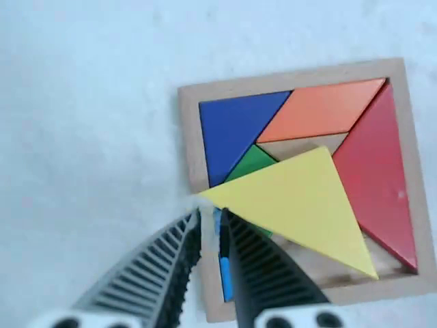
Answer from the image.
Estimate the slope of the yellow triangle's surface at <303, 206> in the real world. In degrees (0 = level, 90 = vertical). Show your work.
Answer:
Normal (right, down, forward): [0.03, 0.00, -1.00]
Up: [0.03, 0.03, -1.00]
Result: 2°
